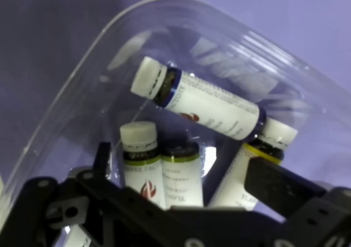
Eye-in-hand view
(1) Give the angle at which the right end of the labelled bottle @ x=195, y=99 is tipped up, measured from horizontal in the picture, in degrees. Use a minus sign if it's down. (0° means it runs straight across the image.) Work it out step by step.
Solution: Ends: right x=260, y=130; left x=137, y=71
Result: -26
